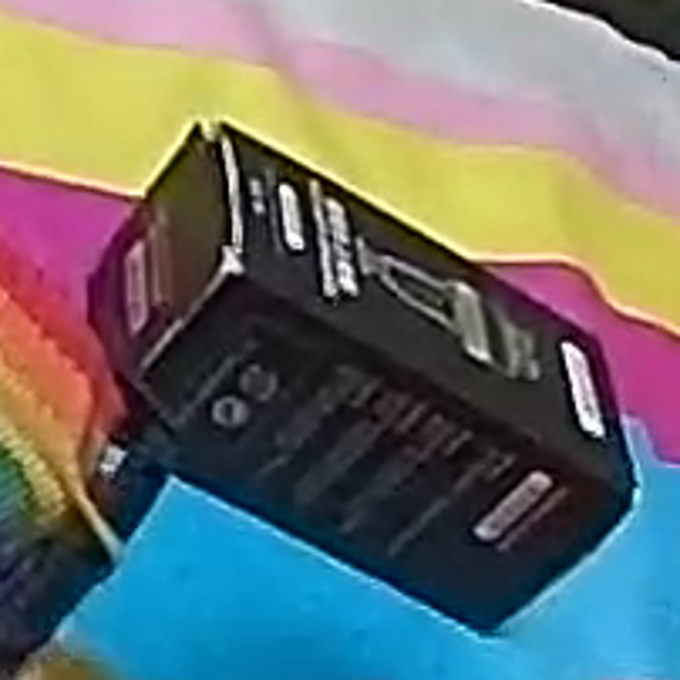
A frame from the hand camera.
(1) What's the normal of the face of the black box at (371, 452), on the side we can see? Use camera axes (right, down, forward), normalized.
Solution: x=0.11, y=0.65, z=-0.76
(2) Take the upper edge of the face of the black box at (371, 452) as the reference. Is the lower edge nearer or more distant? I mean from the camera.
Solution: more distant
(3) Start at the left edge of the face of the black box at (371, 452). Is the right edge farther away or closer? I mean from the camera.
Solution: farther away
